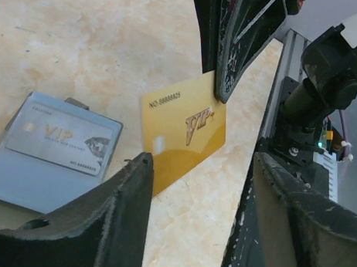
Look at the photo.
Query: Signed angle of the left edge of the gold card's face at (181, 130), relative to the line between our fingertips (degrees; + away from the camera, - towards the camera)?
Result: -59
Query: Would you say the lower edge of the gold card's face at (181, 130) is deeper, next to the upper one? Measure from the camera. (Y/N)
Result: Y
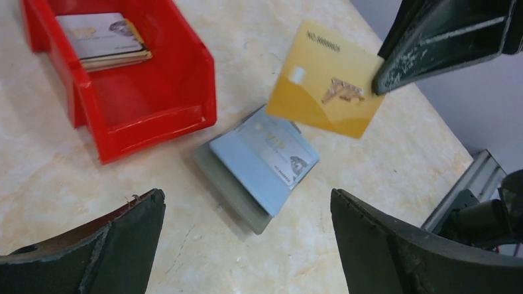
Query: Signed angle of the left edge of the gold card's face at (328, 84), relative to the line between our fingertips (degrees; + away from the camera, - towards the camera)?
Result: -21
